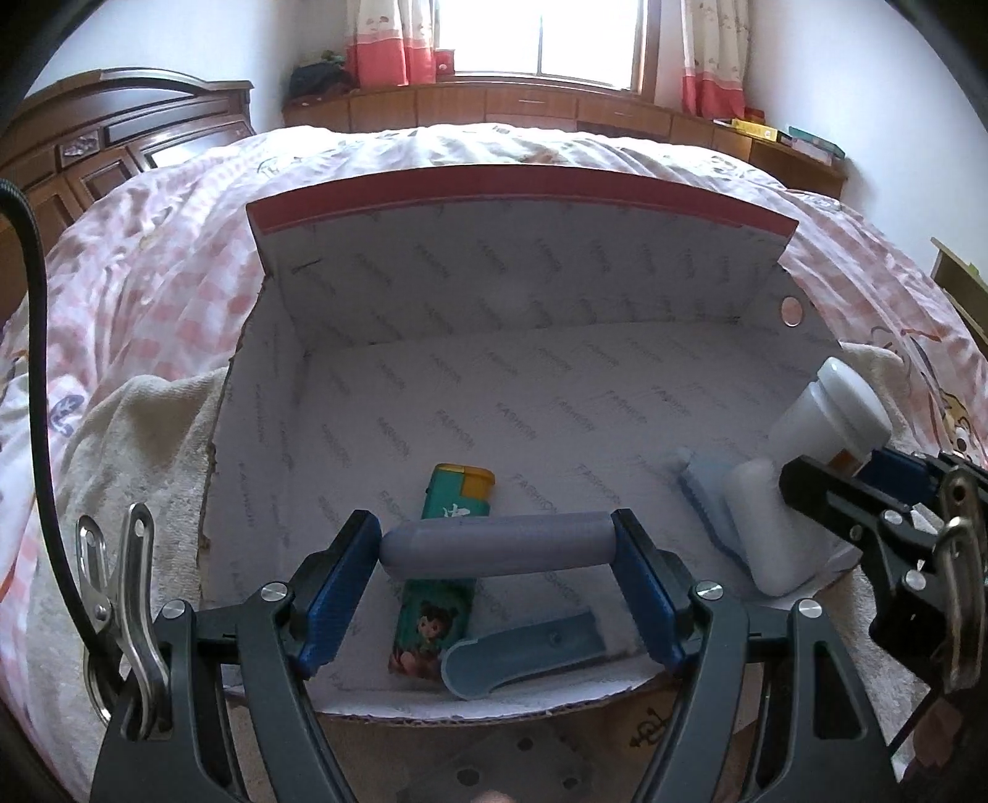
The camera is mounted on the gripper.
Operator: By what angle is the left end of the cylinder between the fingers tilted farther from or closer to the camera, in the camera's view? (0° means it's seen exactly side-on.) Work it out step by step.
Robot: Ends: left (x=379, y=552); right (x=615, y=535)
Axis, right to left (right, down, forward): (-1.00, 0.05, -0.07)
Result: Closer to the camera by 3°
